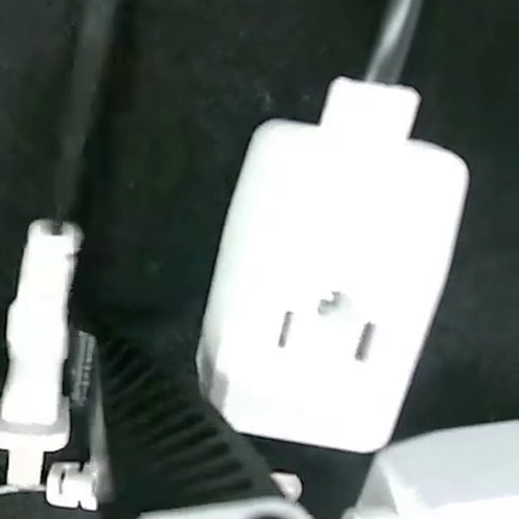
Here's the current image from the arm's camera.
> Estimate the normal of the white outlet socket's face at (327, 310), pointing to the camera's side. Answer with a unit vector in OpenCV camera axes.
x=0.15, y=0.37, z=-0.92
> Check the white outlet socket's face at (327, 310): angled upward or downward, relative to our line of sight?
Down.
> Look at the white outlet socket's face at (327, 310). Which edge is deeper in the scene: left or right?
Right.
